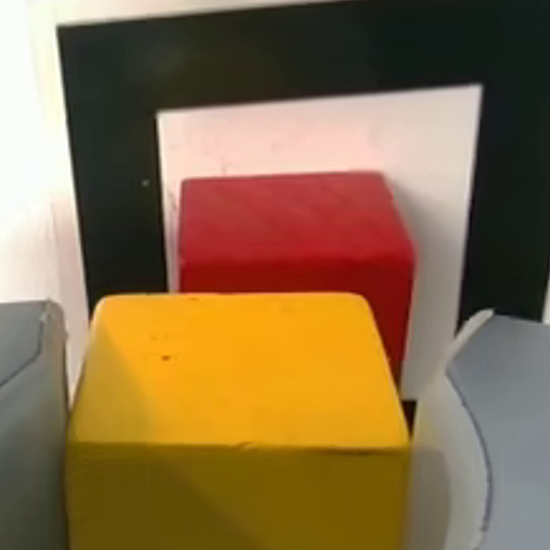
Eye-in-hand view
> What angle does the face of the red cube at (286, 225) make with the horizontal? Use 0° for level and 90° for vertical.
89 degrees
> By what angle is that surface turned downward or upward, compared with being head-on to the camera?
66 degrees upward
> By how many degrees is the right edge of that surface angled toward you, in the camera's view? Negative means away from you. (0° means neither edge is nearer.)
-4
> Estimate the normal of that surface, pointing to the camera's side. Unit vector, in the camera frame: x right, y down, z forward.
x=0.03, y=-0.89, z=-0.45
